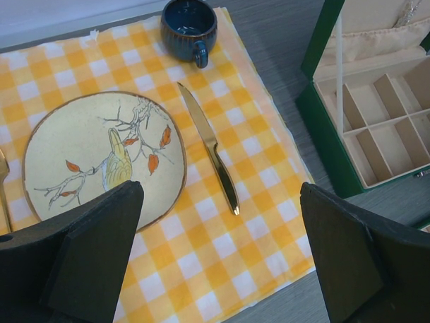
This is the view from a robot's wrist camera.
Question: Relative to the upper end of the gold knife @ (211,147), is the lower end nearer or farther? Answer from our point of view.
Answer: nearer

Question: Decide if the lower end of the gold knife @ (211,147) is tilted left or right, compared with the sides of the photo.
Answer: right

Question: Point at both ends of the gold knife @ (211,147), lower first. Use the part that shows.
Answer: (240,213) and (182,80)

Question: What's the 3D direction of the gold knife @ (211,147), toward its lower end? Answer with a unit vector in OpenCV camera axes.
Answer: (0.38, 0.89, -0.24)

